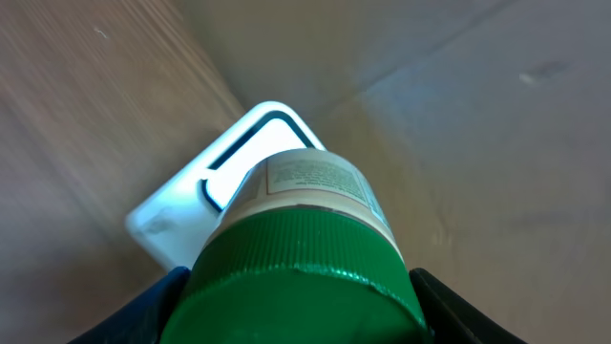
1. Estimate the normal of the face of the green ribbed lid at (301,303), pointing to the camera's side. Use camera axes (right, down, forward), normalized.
(0.01, 0.30, -0.95)
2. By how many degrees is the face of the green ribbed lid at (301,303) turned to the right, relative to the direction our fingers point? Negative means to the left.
0
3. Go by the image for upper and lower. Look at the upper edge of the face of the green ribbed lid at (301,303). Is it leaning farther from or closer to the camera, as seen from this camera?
Closer to the camera.
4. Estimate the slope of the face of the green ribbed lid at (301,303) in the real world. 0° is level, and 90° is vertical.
55 degrees.
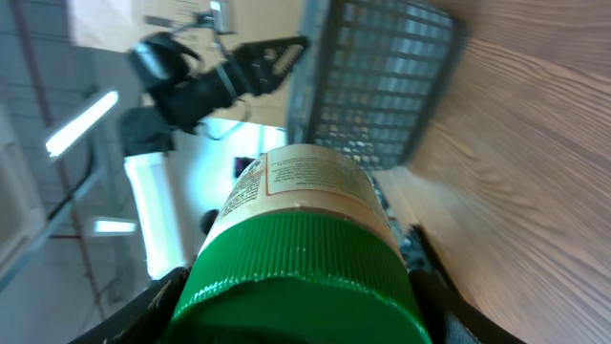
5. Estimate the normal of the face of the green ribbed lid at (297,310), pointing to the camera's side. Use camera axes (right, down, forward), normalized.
(0.02, 0.46, -0.89)
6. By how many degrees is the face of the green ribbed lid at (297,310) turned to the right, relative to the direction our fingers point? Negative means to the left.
1
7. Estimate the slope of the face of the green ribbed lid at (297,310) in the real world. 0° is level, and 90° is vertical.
84 degrees.
